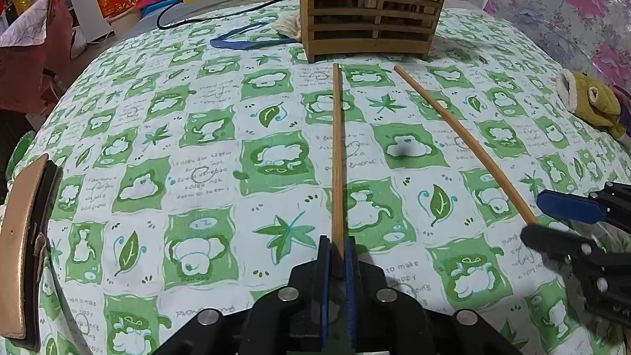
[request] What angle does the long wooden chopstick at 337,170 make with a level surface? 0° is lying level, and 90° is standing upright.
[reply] 0°
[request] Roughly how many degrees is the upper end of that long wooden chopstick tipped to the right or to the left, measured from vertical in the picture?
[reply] 0°
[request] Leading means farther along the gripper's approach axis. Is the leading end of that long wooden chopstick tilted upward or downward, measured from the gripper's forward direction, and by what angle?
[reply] upward by 39°
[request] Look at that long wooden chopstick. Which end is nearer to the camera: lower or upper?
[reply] the lower end
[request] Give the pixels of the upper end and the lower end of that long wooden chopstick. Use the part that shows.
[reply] 337,63 and 338,278
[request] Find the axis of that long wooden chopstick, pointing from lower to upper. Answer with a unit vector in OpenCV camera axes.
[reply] [0.05, -0.80, 0.59]
